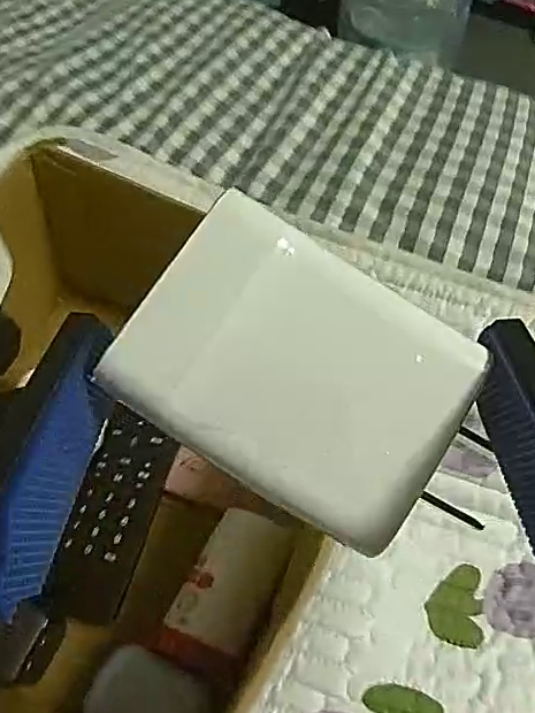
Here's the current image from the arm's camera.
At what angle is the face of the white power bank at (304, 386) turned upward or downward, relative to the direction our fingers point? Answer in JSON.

{"direction": "up", "degrees": 43}

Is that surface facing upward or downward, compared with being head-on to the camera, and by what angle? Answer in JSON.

{"direction": "up", "degrees": 8}

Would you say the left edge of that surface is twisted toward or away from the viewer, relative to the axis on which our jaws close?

Toward.

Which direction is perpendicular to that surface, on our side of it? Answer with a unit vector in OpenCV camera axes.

(0.10, -0.18, -0.98)

